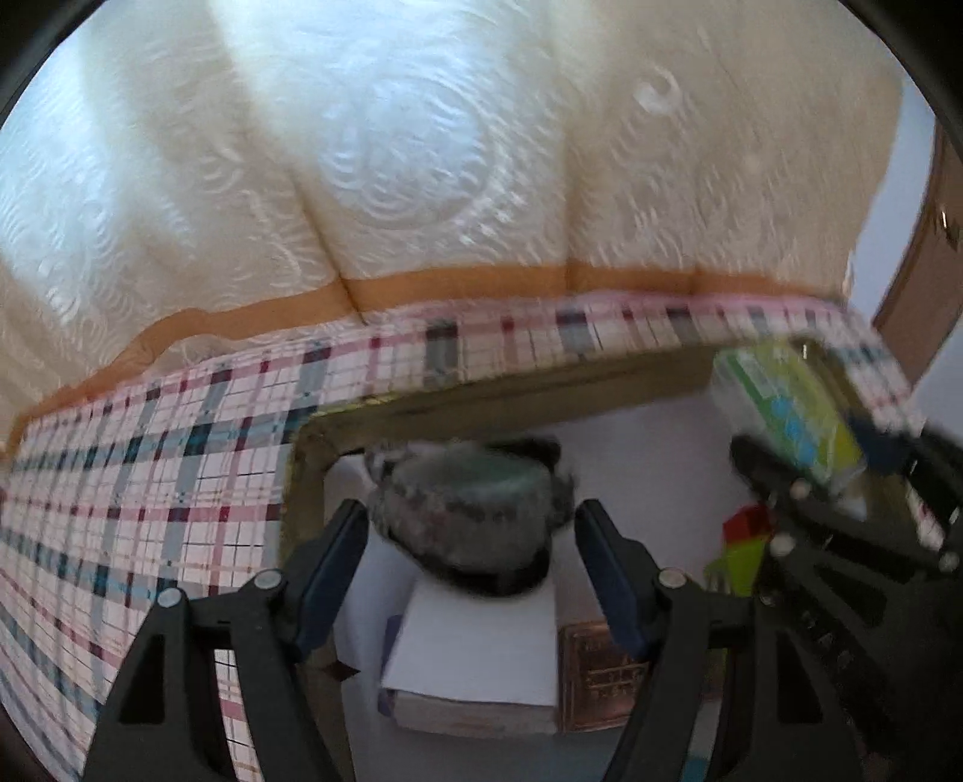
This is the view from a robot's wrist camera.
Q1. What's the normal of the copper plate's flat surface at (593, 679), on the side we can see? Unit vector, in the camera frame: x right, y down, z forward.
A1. (-0.07, -0.63, -0.77)

